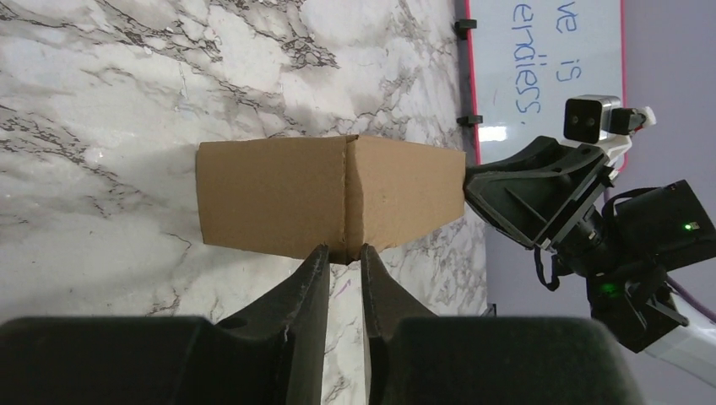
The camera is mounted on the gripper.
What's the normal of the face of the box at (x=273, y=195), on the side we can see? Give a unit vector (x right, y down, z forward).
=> x=-0.50, y=0.16, z=-0.85
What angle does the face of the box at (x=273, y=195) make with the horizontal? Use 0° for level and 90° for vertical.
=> 90°
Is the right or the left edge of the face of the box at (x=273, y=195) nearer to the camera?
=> Right
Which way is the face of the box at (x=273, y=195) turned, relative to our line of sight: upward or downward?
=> Down
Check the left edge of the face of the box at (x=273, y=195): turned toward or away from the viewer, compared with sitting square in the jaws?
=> Away
